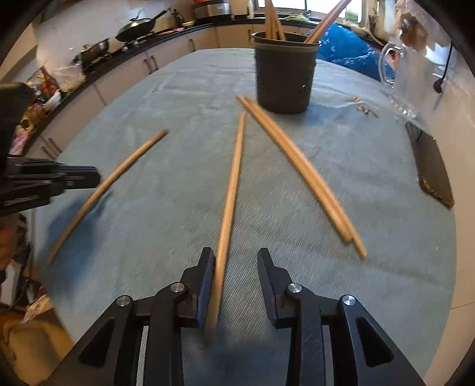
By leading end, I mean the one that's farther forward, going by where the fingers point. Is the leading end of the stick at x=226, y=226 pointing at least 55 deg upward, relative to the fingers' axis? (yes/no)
no
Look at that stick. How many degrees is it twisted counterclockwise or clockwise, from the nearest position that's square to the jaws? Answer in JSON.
{"direction": "CW", "degrees": 10}
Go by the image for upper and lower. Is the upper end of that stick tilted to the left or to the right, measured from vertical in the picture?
right
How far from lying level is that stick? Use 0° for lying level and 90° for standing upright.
1 deg
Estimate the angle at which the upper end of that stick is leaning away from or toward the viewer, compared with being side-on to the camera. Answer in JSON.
{"direction": "away", "degrees": 33}
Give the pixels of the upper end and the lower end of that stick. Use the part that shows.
x=244, y=111 and x=210, y=339
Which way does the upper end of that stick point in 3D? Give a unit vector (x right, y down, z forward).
[0.11, -0.84, 0.53]
